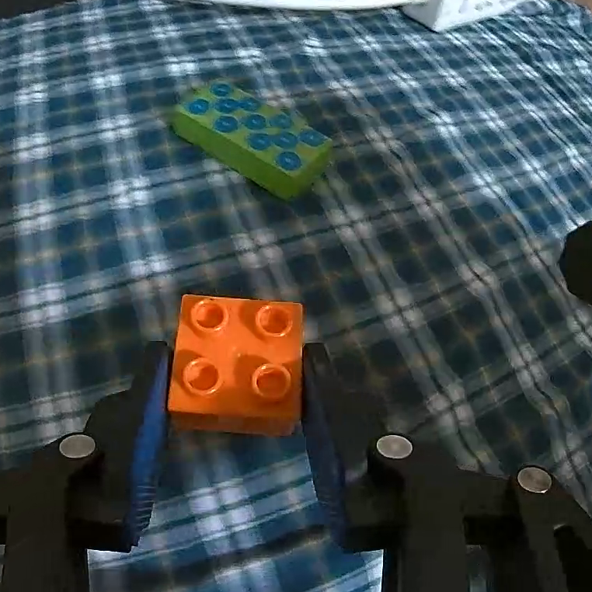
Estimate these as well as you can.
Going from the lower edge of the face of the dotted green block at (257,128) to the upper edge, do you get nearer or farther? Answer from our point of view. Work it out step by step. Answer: Normal (right, down, forward): (0.17, -0.47, -0.87)
Result: Farther
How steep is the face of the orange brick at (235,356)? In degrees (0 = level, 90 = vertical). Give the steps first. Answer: Normal (right, down, forward): (0.13, -0.43, -0.89)
Up: (0.16, -0.49, -0.86)
Result: 4°
